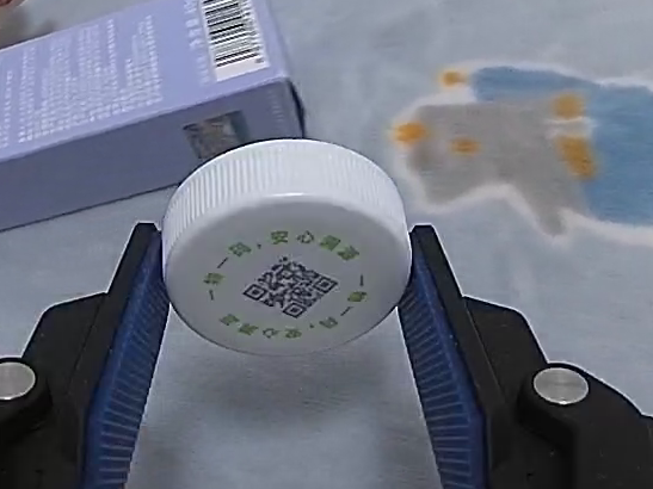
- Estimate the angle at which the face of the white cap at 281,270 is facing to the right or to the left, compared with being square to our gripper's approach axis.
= right by 2°
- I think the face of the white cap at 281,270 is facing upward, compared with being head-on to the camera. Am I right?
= no
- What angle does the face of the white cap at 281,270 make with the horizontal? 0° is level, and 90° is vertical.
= 72°
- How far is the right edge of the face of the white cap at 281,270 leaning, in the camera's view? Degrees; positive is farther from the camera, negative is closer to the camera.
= 3
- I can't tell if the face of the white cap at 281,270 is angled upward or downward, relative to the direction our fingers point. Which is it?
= down
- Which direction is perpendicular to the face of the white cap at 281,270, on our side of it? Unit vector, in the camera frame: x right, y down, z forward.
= x=0.09, y=0.69, z=-0.71
